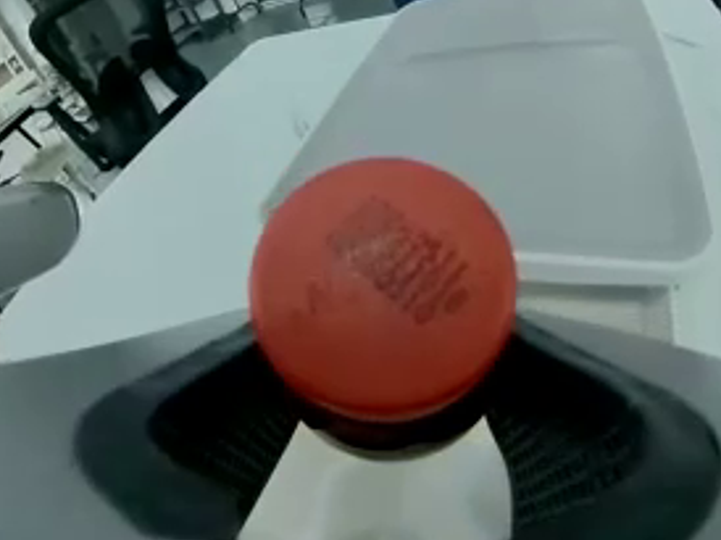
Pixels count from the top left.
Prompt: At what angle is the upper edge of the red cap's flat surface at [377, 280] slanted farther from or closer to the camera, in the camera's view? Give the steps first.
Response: Normal (right, down, forward): (-0.12, 0.28, -0.95)
Result: 18° closer

